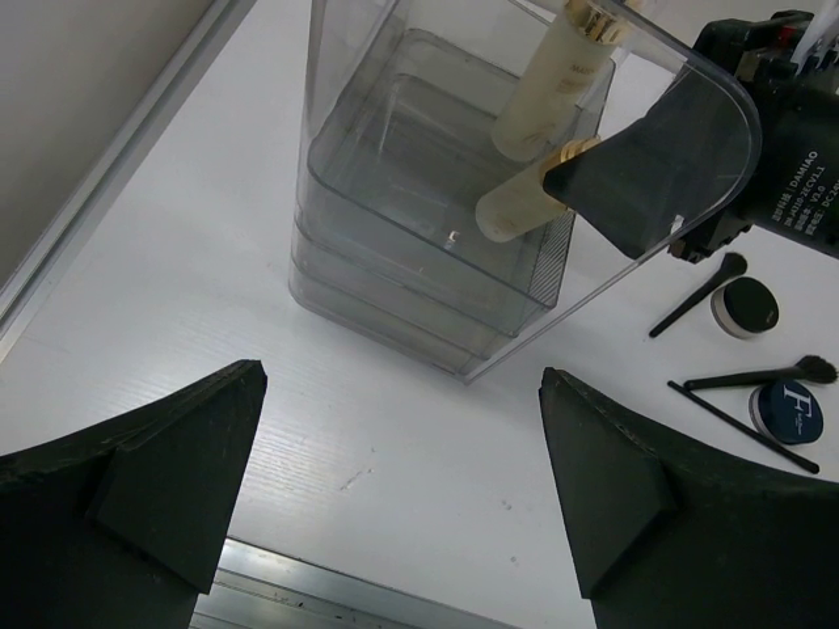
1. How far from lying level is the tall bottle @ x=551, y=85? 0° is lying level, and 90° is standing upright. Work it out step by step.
Ends: upper x=603, y=5; lower x=506, y=156
Axis, lower to upper (right, down, forward): (0.25, -0.35, -0.90)
Up: (0.26, -0.37, -0.89)
Result: 89 deg.
